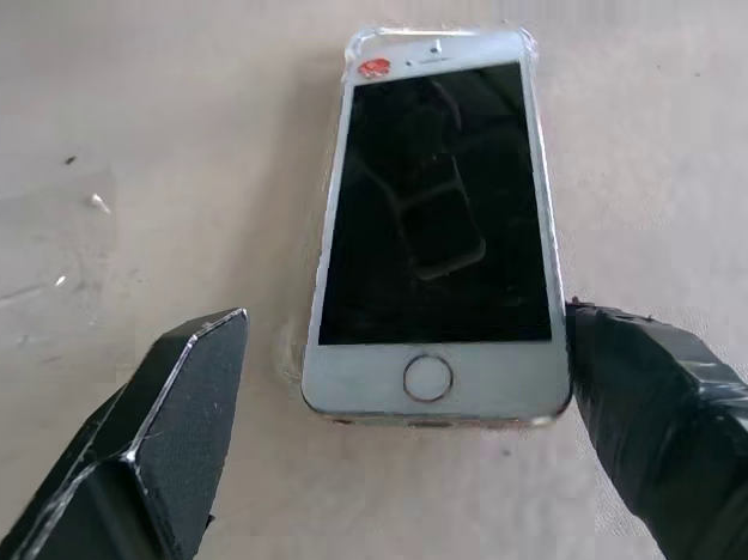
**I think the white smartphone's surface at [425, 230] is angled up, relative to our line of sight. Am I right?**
Yes.

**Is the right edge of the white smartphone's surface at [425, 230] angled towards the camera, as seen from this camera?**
Yes.

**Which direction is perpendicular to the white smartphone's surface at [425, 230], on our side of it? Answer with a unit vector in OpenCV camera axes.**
[-0.21, -0.48, -0.86]

